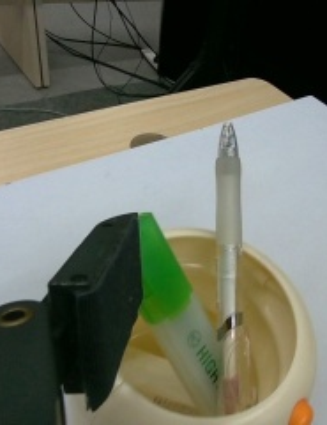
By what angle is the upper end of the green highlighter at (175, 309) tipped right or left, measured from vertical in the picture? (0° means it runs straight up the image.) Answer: left by 20 deg
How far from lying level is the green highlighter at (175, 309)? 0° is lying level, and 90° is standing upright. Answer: 49 deg
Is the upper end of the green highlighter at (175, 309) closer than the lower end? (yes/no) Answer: yes
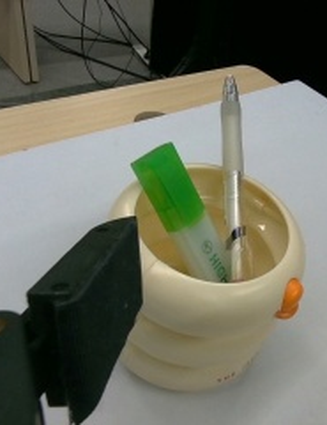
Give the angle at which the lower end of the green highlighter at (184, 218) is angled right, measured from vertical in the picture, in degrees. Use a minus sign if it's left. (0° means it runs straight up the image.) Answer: 28
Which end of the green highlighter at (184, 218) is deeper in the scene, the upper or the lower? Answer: lower
